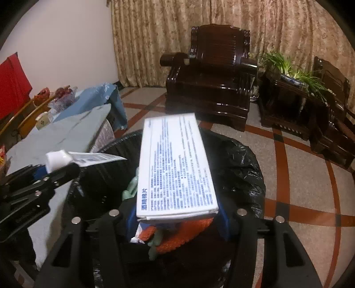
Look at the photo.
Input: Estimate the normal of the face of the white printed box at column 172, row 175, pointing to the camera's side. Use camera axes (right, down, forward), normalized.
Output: [-0.05, -0.66, -0.75]
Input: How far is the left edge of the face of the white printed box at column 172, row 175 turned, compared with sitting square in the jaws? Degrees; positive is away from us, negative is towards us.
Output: 3
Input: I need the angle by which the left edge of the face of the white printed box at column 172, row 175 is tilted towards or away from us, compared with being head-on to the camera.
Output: 5° away
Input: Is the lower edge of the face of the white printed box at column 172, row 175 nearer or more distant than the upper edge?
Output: Nearer
